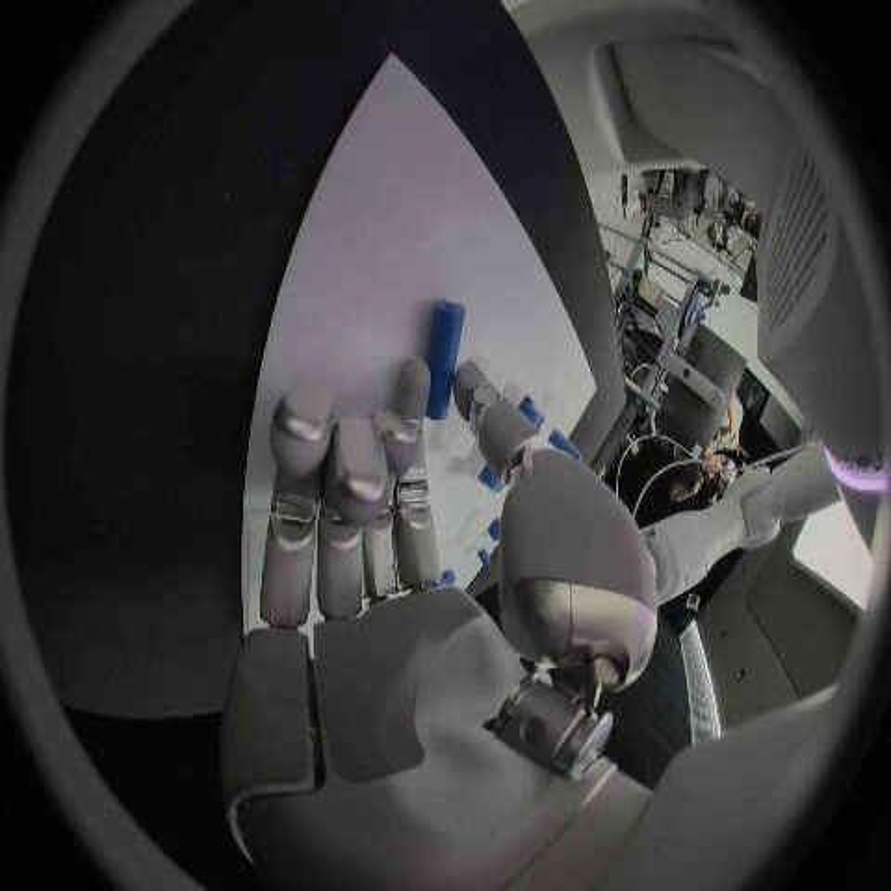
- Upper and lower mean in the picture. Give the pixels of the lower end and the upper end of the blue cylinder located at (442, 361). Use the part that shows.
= (435, 419) and (449, 301)
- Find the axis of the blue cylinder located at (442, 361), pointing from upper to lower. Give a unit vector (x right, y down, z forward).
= [-0.14, 0.75, 0.65]
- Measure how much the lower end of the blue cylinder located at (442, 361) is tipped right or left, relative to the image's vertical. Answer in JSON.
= {"direction": "left", "degrees": 7}
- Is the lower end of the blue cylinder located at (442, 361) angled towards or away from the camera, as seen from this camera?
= away
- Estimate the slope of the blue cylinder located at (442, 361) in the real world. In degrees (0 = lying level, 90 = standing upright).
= 0 degrees
